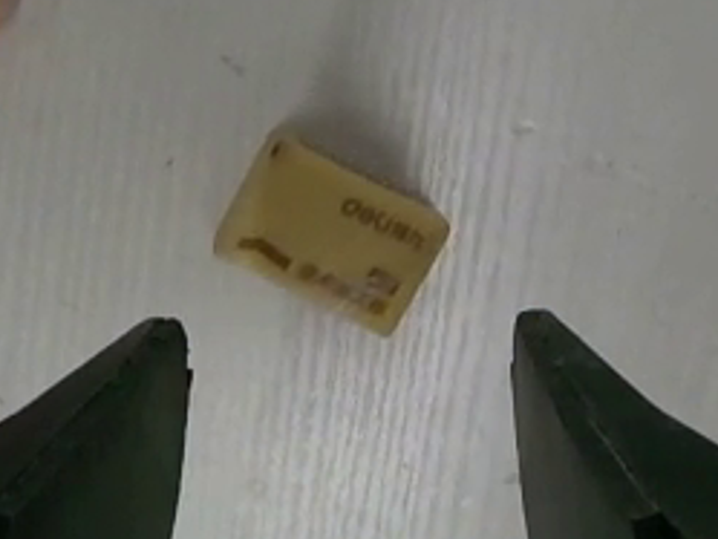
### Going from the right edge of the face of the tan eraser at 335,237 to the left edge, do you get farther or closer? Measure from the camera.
closer

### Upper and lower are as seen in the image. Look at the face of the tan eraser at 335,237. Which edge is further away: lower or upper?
the lower edge

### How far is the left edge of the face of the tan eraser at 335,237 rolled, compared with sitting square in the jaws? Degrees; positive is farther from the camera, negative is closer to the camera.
-11

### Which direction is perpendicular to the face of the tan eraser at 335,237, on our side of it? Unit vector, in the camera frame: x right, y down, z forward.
(0.16, 0.23, -0.96)

